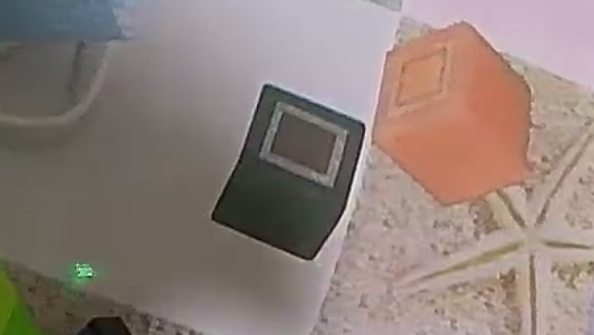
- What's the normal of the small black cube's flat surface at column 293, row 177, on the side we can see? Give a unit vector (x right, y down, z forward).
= [0.17, -0.15, -0.97]
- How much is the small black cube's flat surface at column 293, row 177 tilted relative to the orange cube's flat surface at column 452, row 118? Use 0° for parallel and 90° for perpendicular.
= 0 degrees
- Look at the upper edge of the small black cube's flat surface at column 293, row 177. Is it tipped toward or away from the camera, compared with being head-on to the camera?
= away
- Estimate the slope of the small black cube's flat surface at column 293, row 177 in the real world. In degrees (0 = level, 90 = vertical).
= 0 degrees
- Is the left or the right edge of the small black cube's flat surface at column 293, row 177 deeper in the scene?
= right
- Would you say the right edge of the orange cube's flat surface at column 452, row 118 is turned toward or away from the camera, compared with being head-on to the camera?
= away
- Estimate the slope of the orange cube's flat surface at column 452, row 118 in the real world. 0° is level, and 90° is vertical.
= 0 degrees
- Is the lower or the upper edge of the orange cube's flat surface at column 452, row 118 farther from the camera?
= upper
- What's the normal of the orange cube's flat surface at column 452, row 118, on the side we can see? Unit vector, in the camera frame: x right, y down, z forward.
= [0.17, -0.15, -0.97]
